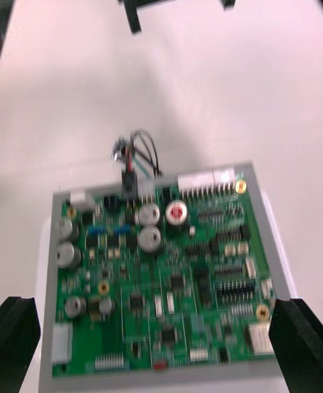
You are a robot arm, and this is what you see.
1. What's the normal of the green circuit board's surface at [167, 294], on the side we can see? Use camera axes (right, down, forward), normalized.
x=-0.16, y=-0.33, z=-0.93
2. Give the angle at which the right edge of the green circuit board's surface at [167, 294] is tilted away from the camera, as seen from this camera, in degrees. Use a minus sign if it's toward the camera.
-8
